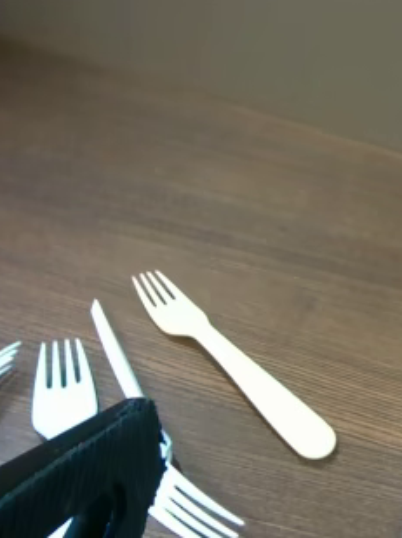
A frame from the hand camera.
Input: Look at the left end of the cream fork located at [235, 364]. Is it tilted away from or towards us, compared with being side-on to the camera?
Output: Away from us.
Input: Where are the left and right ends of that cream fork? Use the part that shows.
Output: [137, 274] and [330, 452]
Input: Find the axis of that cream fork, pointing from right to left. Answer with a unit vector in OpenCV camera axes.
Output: (-0.56, -0.51, 0.65)
